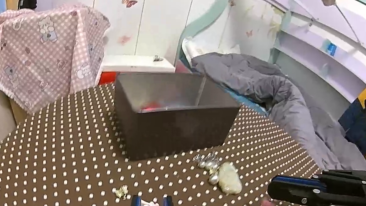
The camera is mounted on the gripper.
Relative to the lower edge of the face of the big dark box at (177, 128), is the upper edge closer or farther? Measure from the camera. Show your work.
Normal (right, down, forward): x=0.45, y=0.53, z=-0.72
Result: closer

